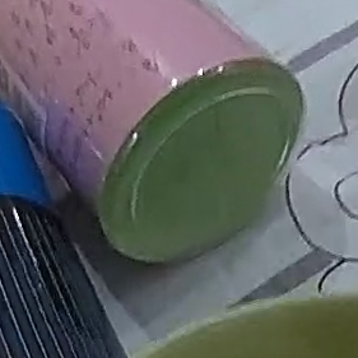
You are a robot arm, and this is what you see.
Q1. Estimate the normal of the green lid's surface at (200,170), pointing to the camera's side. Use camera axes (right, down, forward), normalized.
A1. (0.55, 0.55, -0.62)

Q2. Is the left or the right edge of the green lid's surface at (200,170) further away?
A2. The right edge

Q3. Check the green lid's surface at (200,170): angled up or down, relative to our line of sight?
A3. Down

